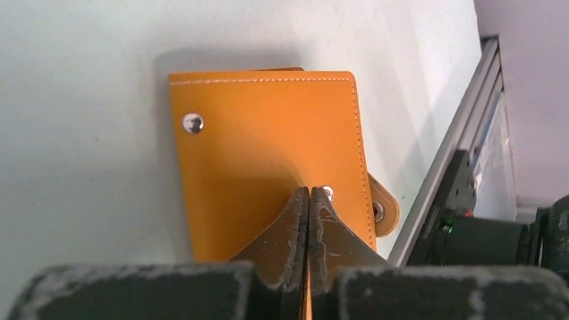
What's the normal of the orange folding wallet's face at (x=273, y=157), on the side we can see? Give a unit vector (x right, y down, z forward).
(0.48, 0.09, -0.87)
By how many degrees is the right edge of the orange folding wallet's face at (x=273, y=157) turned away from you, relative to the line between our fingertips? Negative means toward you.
33
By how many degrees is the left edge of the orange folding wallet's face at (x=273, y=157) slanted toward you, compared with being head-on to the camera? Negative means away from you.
27
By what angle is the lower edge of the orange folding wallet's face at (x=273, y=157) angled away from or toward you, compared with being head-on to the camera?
5° away from me
